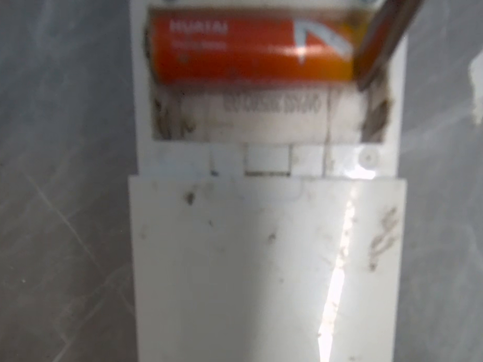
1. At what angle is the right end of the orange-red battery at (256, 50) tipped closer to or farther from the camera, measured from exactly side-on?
0°
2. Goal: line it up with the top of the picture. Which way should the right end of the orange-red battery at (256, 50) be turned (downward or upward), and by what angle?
Turn it upward by 2°
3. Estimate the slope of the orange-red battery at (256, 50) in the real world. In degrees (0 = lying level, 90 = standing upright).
18°
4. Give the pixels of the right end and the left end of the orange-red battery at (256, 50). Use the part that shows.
(365, 54) and (146, 47)
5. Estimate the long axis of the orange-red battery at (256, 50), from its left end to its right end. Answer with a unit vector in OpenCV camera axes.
[1.00, 0.01, -0.04]
